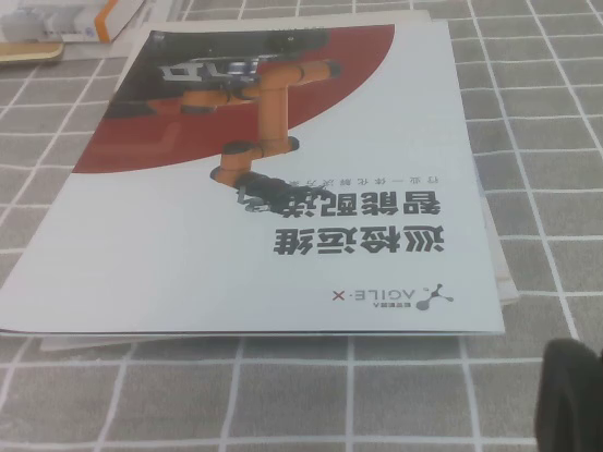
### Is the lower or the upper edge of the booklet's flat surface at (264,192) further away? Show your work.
Normal (right, down, forward): (-0.09, -0.76, -0.64)
Result: Upper

